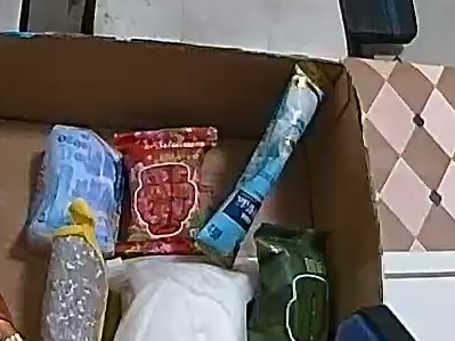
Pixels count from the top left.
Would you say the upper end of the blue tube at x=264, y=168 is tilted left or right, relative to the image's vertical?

Right

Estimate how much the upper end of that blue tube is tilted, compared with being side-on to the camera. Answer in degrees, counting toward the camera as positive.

-17

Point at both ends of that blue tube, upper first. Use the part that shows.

x=313, y=75 and x=211, y=259

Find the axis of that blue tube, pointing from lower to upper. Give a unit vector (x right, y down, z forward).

[0.49, -0.83, 0.27]

